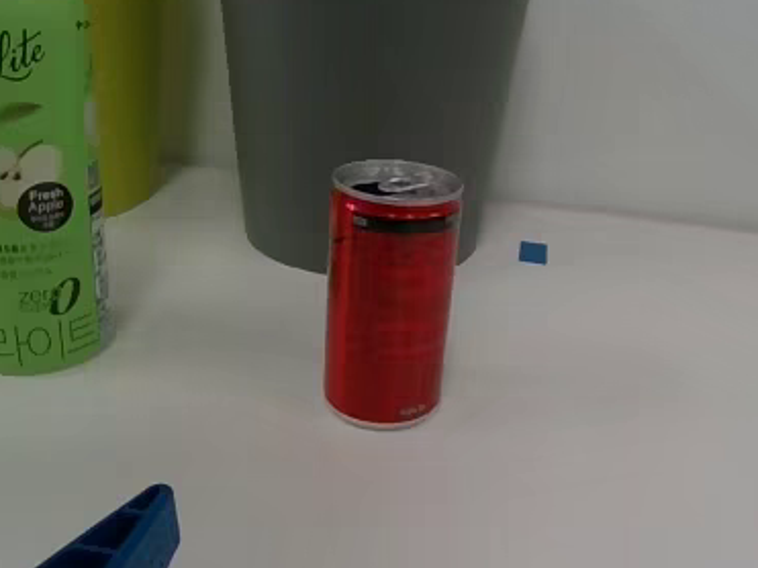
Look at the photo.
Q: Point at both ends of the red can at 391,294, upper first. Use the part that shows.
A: 399,161 and 382,428
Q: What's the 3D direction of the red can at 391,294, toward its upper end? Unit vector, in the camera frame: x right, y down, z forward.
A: (0.05, -0.92, -0.40)
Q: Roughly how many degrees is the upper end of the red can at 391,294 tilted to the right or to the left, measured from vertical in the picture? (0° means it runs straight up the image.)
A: 4 degrees right
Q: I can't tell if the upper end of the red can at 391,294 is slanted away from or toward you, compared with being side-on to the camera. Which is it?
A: toward
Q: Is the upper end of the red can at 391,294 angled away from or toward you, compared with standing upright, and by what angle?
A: 1 degree away
